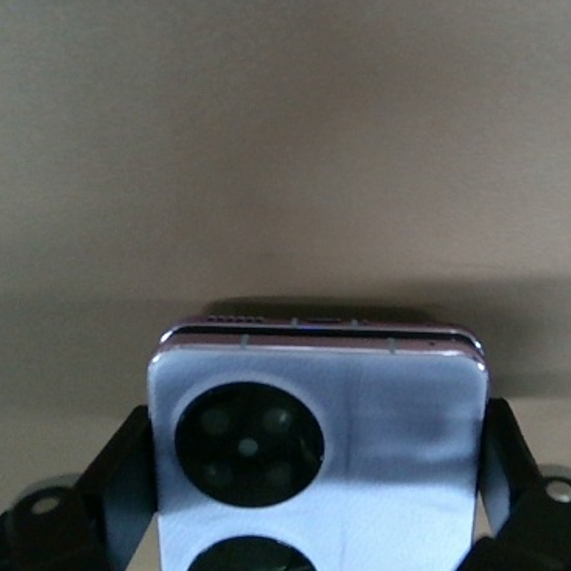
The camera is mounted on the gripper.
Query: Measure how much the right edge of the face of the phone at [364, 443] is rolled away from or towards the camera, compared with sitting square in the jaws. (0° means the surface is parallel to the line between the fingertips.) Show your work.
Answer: Normal (right, down, forward): (-0.10, 0.38, -0.92)
Line between the fingertips: (0.99, -0.01, -0.12)
Result: 0 deg.
